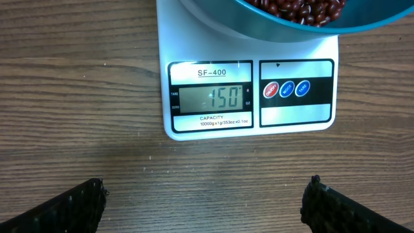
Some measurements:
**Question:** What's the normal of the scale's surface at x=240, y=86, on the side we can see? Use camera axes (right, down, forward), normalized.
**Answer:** (0.13, 0.11, -0.98)

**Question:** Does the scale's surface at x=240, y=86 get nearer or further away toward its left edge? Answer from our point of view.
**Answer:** nearer

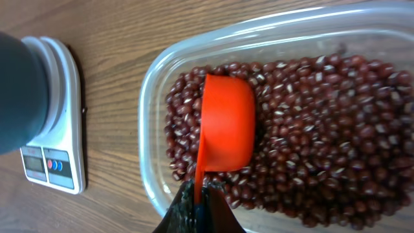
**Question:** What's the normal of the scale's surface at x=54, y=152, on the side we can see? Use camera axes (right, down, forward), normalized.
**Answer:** (-0.47, 0.14, -0.87)

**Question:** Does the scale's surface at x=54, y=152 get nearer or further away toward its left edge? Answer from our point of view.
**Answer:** further away

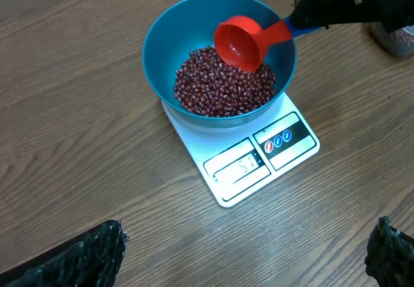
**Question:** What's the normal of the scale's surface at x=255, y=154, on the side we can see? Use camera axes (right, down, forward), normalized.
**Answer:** (-0.06, -0.26, -0.96)

